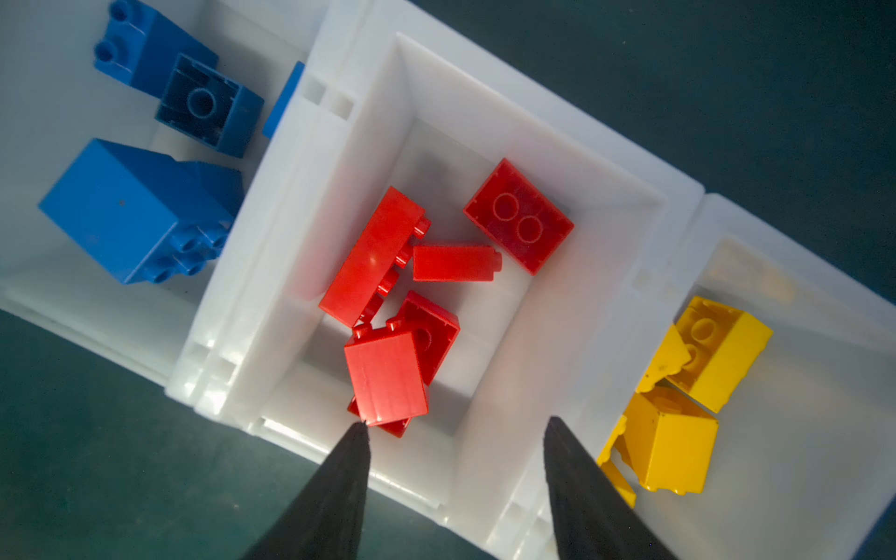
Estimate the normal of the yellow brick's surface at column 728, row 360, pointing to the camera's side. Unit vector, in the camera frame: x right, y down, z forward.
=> [0.04, 0.14, -0.99]
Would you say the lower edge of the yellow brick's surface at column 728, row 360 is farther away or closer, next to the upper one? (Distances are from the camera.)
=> farther away
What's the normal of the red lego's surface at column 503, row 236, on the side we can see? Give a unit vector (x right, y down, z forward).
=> [0.01, 0.12, -0.99]
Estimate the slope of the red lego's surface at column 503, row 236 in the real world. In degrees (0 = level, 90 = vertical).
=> 3 degrees
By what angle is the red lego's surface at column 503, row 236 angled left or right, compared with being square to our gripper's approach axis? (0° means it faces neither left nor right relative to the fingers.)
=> 0 degrees
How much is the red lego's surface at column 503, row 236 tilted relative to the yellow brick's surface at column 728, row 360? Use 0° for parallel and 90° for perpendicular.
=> 2 degrees
